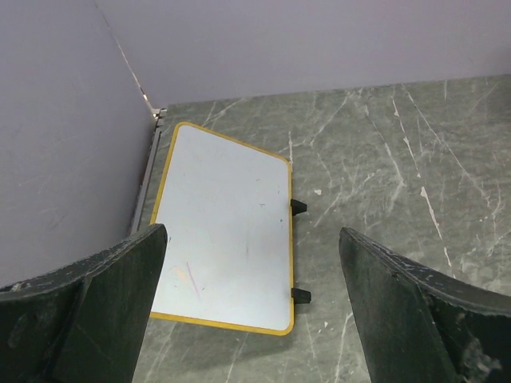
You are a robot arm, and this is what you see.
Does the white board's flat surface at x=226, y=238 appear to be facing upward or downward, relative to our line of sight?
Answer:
Up
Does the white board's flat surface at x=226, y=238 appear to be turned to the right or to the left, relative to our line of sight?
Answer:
Right
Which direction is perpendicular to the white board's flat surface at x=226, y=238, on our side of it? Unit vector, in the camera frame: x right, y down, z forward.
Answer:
[0.44, -0.48, -0.76]
